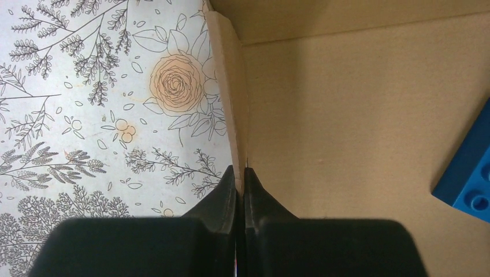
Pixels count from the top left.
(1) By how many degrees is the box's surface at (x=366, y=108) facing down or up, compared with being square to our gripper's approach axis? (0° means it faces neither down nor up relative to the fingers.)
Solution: up by 41 degrees
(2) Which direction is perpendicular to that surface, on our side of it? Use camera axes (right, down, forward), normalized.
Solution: x=-0.14, y=0.15, z=-0.98
